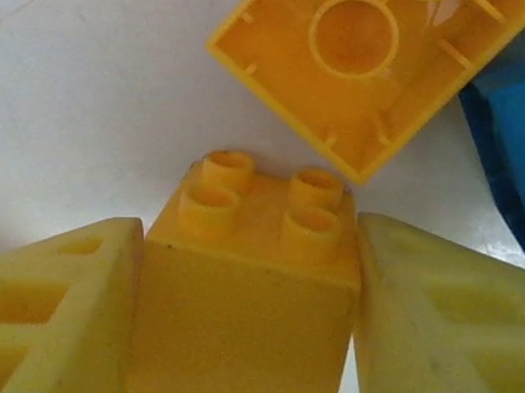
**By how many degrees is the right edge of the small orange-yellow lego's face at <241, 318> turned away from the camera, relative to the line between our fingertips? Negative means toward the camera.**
-7

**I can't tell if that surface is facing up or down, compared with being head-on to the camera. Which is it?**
Down

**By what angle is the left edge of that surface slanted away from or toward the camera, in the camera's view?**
Away by 9 deg

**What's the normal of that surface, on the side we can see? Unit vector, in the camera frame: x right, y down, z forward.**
[-0.10, 0.40, -0.91]

